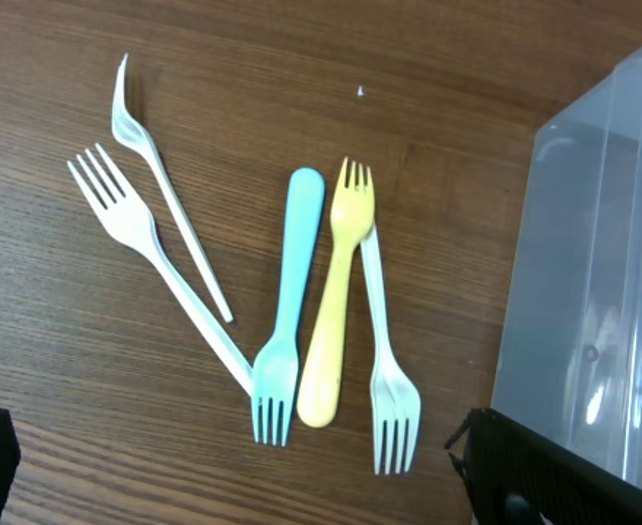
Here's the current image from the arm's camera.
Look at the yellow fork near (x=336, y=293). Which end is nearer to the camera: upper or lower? lower
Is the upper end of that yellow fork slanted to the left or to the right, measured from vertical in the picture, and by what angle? right by 11°
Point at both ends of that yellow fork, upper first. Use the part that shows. (x=361, y=161) and (x=310, y=426)
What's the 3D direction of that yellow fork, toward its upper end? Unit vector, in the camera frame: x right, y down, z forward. [0.19, -0.95, 0.25]
